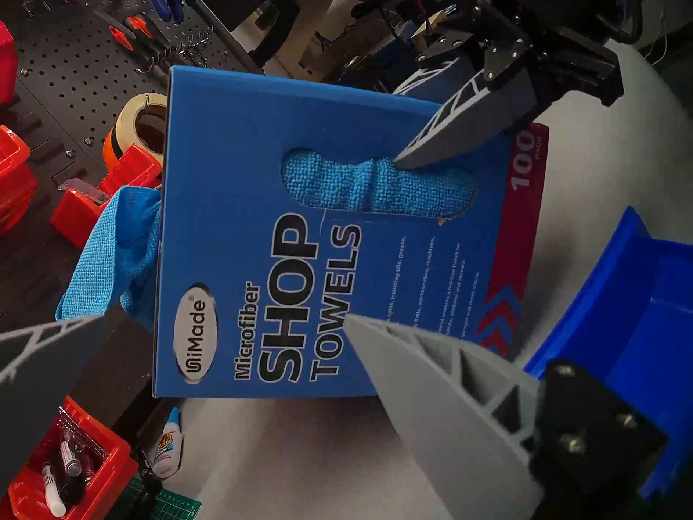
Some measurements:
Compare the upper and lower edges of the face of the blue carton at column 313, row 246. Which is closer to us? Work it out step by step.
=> Normal (right, down, forward): (0.43, 0.27, -0.86)
Result: upper
